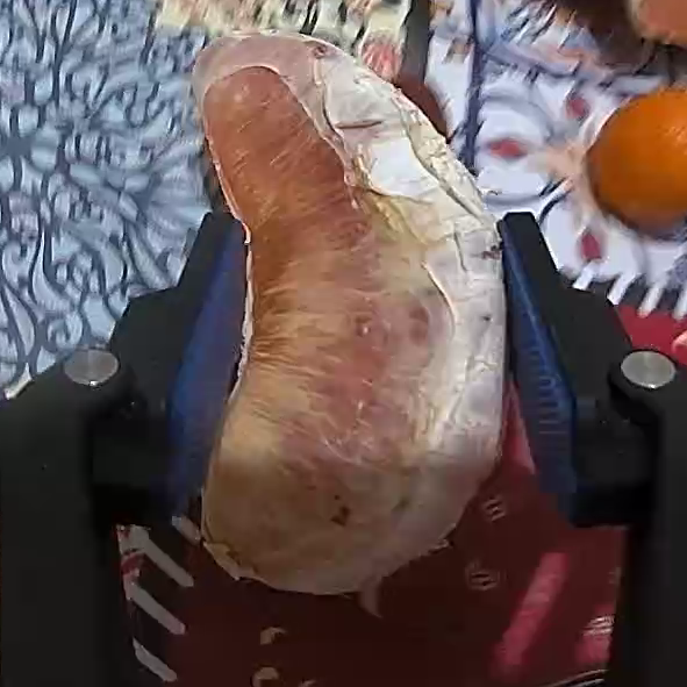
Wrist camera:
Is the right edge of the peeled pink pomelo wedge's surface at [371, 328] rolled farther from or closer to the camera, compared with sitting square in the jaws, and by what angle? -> 21° closer
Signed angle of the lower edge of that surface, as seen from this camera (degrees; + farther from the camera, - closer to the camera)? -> -8
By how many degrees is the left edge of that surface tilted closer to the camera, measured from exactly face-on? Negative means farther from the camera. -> -20
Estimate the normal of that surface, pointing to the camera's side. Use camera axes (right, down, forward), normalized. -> [-0.38, -0.12, -0.92]
